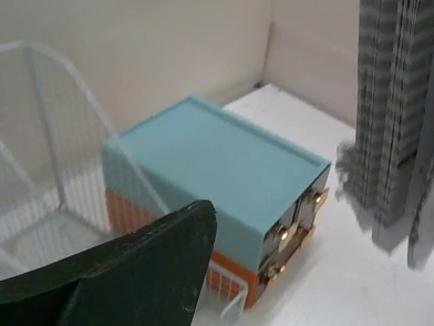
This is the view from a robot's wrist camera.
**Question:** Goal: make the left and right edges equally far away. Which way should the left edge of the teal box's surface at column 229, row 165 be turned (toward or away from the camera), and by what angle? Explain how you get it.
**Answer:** Normal (right, down, forward): [0.06, -0.77, -0.64]
Result: turn it away from the camera by 7°

